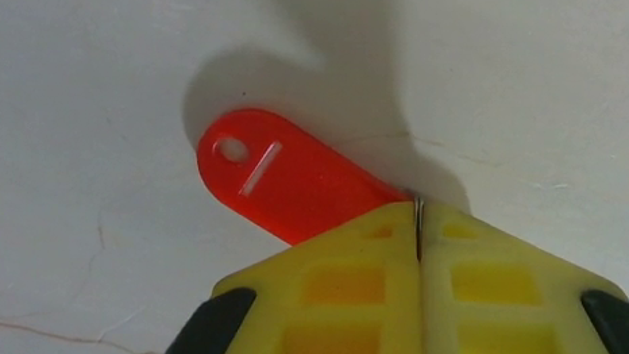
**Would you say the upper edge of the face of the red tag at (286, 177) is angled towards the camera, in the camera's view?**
yes

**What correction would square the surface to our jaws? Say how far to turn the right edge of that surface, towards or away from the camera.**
0°

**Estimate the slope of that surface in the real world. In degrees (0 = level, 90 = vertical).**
2°

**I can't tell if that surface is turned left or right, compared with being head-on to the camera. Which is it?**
left

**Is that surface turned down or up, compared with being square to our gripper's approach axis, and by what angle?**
9° up

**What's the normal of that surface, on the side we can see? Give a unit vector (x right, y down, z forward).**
x=-0.16, y=0.53, z=-0.83

